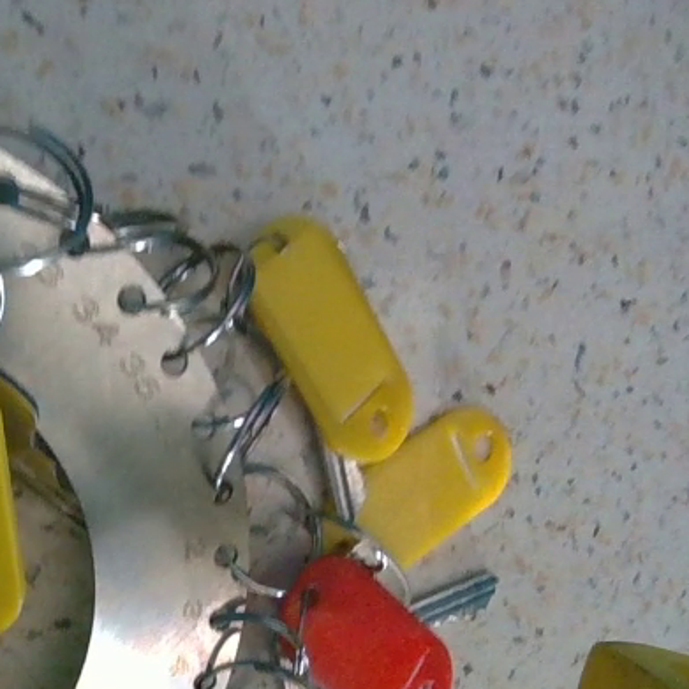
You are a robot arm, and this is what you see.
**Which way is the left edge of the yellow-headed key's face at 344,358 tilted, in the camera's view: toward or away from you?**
toward

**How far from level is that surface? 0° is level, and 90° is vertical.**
4 degrees

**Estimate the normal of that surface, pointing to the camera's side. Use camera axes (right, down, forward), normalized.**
(0.56, -0.03, -0.83)

